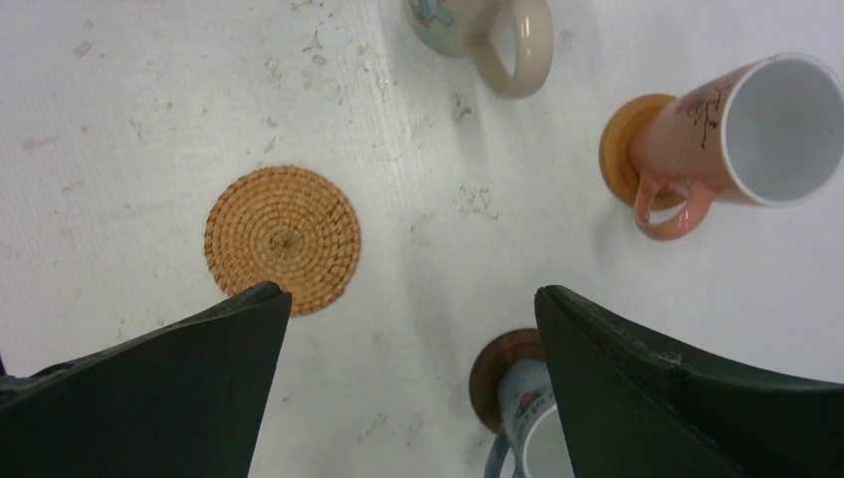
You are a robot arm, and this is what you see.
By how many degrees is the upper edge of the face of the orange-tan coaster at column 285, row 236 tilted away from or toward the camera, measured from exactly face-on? Toward by 5 degrees.
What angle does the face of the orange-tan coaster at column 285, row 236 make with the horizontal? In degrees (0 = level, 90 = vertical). 1 degree.
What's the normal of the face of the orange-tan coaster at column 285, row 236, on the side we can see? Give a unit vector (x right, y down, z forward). x=0.11, y=0.08, z=-0.99
